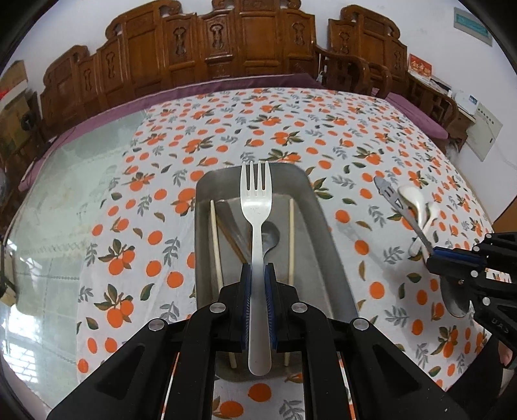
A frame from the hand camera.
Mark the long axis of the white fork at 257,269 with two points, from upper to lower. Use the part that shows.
255,161 and 260,375
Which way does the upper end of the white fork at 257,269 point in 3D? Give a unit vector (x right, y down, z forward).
[-0.02, -0.85, 0.52]
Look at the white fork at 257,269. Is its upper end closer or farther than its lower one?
Farther.
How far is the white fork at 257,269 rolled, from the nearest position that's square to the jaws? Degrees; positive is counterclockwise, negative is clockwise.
2
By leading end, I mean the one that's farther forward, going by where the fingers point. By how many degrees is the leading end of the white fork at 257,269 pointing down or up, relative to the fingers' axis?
46° up.
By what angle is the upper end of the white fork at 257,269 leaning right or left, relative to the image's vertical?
1° left.
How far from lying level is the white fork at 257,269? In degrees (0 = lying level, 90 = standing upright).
5°.
